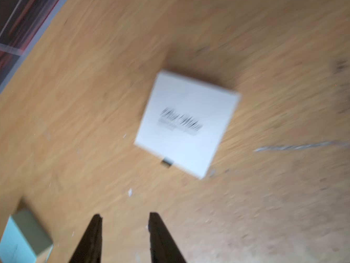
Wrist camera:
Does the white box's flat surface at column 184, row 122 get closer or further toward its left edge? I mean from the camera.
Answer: Further
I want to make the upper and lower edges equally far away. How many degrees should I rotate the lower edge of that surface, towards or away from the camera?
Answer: Turn it 2 degrees towards the camera
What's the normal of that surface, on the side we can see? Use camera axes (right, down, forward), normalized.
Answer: [-0.21, 0.08, -0.97]
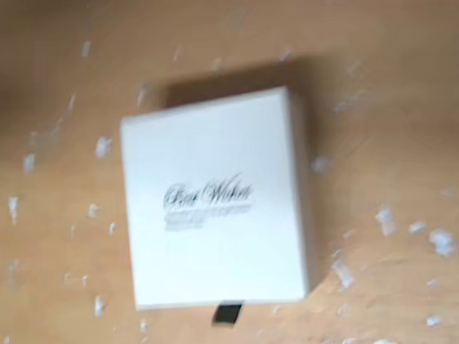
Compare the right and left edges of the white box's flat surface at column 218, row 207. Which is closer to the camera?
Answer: The right edge
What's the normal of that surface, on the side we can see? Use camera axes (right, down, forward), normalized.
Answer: [-0.34, -0.04, -0.94]
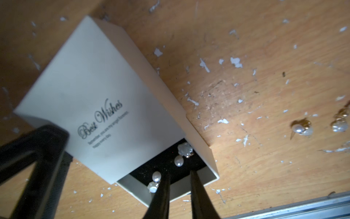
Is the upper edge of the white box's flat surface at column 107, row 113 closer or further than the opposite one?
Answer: Closer
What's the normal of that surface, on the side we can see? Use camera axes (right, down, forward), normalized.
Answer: [-0.01, 0.41, -0.91]
